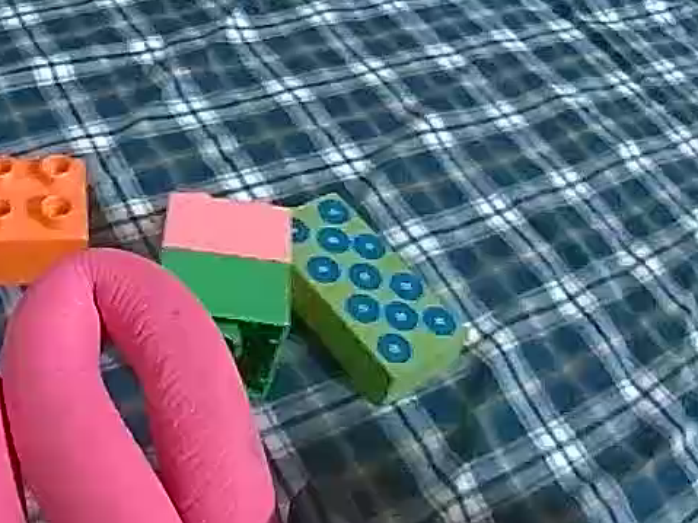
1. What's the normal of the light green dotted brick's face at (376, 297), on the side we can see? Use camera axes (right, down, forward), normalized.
[0.24, -0.66, -0.71]
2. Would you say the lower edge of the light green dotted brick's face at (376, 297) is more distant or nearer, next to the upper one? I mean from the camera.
Nearer
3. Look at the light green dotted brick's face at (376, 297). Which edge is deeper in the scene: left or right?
Right
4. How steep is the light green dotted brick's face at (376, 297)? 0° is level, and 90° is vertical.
0 degrees
